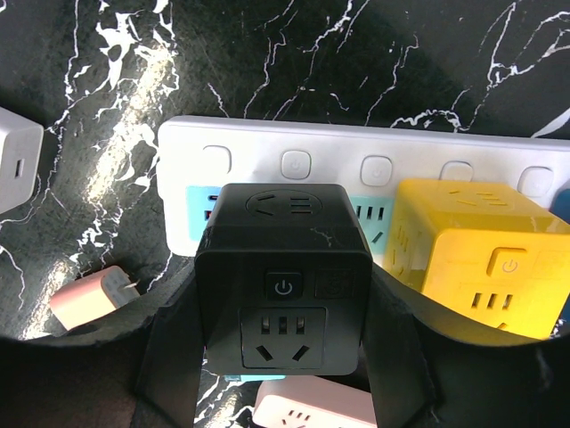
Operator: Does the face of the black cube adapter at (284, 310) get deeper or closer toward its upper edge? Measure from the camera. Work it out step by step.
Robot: Normal (right, down, forward): [-0.01, 0.34, -0.94]
Result: Closer.
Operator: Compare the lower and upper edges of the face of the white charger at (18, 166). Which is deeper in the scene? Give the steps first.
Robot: Normal (right, down, forward): [0.91, 0.40, 0.12]
Result: The lower edge.
